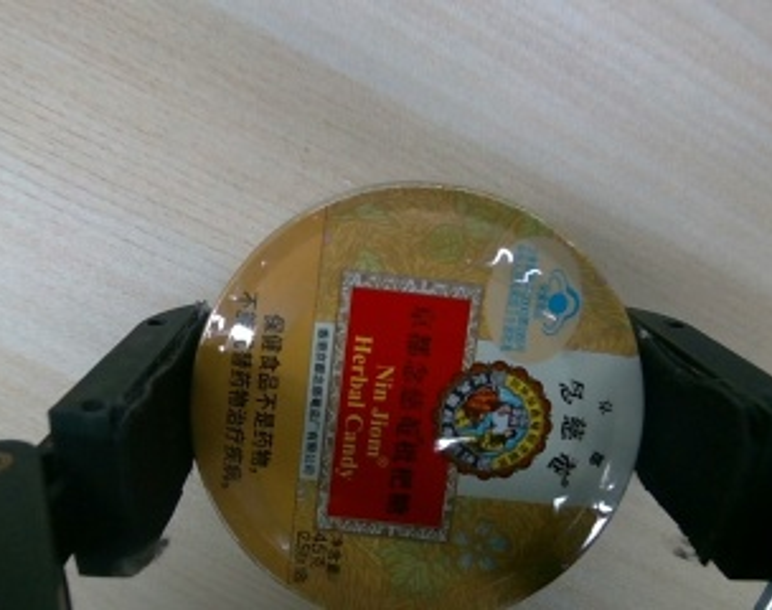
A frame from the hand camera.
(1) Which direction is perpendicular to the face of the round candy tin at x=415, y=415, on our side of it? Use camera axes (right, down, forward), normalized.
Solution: (0.07, 0.09, -0.99)
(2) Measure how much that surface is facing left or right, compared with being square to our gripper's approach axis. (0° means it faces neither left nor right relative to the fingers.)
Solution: Right by 1 degree.
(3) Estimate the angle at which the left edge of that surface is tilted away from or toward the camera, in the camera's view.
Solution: Toward the camera by 7 degrees.
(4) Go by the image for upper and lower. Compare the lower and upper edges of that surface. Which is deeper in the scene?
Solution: The lower edge.
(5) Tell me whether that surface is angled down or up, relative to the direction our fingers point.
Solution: Up.
